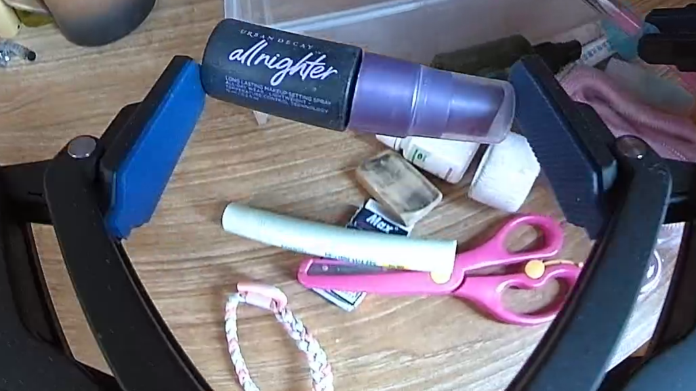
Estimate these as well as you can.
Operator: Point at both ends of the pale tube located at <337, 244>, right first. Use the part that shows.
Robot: <455, 257> and <222, 215>
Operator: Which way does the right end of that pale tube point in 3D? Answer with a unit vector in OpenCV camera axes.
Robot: [0.97, 0.16, -0.20]
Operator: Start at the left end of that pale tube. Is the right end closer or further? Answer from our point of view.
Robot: Closer
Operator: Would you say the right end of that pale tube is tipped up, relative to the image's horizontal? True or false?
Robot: False
